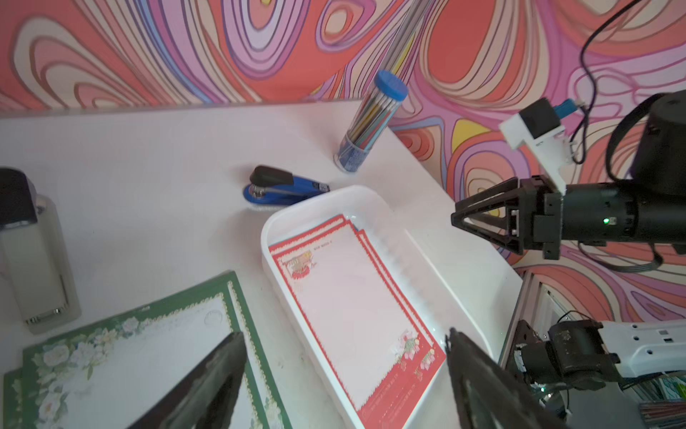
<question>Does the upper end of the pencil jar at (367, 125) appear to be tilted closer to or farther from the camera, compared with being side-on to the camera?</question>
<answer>closer</answer>
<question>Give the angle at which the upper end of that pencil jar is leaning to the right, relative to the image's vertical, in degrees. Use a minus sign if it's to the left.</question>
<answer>31</answer>
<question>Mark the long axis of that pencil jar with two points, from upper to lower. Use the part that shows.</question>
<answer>(397, 77) and (341, 168)</answer>
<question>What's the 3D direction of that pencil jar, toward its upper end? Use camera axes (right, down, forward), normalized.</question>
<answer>x=0.44, y=-0.54, z=-0.72</answer>
